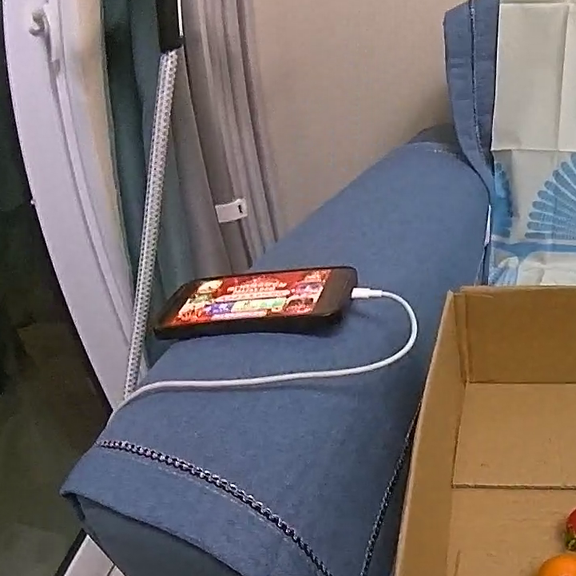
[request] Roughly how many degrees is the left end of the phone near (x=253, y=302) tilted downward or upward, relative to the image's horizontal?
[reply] down by 3 deg
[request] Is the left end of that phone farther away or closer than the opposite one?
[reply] farther away
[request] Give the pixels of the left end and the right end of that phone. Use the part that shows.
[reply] (x=152, y=310) and (x=357, y=298)
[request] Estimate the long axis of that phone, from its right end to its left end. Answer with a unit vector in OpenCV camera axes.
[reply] [-0.93, 0.02, 0.36]
